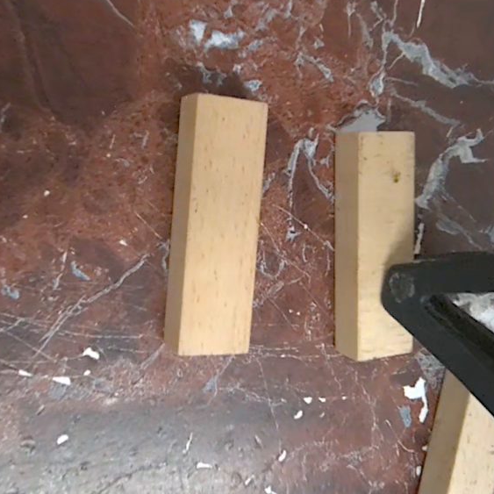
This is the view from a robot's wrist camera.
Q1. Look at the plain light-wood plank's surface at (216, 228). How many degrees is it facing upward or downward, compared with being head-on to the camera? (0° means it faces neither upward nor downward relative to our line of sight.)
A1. 6° downward

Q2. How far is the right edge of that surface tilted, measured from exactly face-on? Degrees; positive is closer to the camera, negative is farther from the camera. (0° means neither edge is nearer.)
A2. -24

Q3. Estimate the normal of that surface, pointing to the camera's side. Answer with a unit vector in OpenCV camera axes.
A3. [0.45, 0.12, -0.89]

